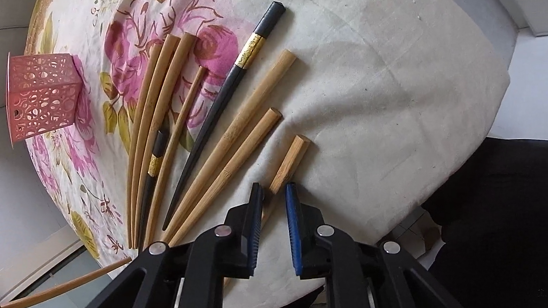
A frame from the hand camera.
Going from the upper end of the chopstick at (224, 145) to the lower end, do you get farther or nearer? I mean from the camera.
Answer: Farther
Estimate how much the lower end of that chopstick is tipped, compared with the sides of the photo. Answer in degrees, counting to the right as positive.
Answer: -34
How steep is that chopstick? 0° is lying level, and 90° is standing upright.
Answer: 0°
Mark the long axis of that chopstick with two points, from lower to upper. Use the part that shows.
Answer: (165, 241) and (291, 52)
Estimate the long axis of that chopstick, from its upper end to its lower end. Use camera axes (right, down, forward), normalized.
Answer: (-0.58, 0.71, 0.40)
